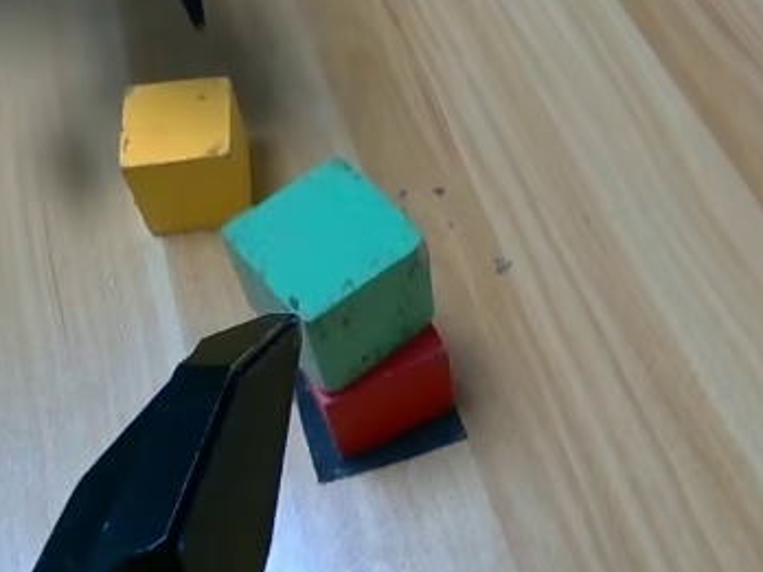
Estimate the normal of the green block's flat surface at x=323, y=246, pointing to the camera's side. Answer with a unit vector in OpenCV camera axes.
(-0.13, -0.55, -0.82)
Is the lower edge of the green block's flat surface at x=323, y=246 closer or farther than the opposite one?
Closer.
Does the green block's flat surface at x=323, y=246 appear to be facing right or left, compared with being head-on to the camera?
Left.
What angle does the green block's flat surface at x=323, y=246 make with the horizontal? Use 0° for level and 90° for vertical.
1 degree.
